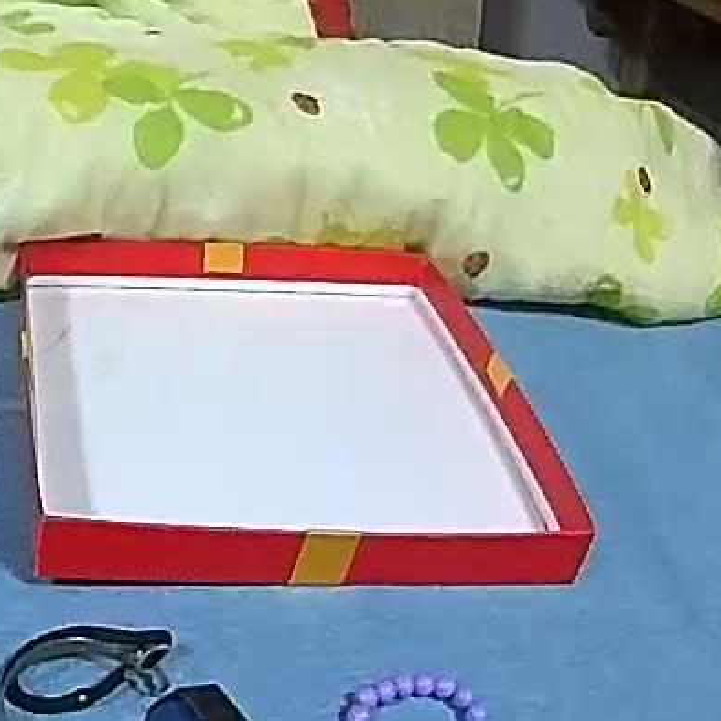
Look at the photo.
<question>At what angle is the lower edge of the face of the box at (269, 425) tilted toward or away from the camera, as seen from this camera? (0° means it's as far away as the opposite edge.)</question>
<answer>Toward by 56°.</answer>
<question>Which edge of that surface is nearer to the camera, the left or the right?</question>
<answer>Left.</answer>
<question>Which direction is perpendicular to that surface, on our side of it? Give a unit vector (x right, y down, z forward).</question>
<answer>x=0.20, y=-0.85, z=-0.49</answer>
